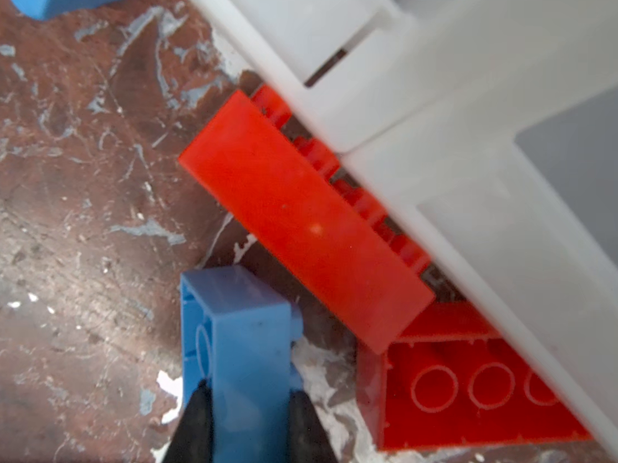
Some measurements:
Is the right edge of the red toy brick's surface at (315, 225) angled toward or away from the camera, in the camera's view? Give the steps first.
Normal (right, down, forward): (0.22, 0.24, -0.95)
Result: Away from the camera.
